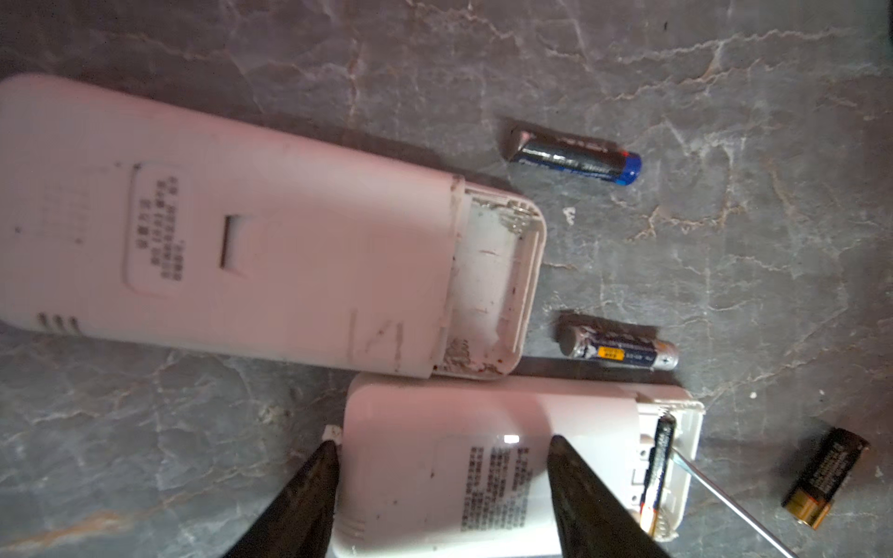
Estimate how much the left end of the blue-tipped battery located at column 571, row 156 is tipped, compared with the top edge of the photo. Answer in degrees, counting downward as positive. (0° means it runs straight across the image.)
-13

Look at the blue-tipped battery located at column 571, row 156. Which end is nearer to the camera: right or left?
left

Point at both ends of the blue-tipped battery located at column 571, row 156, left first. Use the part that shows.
column 510, row 141 and column 639, row 172

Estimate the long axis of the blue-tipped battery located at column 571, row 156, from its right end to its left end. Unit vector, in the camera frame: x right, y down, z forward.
(-0.97, -0.12, -0.22)

